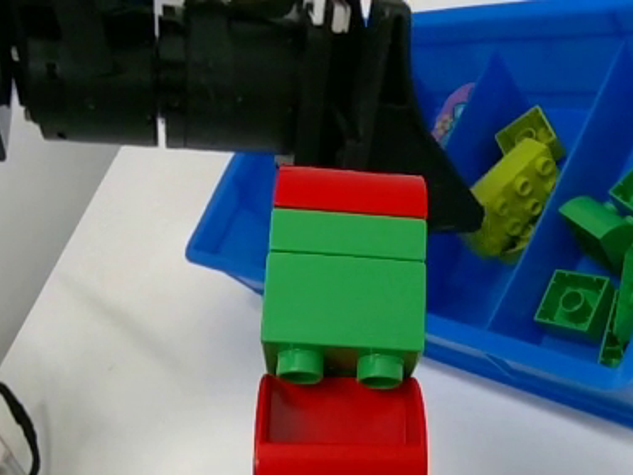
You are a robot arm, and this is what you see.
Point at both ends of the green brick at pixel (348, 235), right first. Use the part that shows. (426, 241) and (270, 229)
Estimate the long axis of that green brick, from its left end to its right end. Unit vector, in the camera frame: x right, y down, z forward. (1.00, 0.07, -0.04)
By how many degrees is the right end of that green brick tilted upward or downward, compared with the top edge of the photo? 5 deg downward
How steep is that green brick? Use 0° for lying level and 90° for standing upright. 39 deg
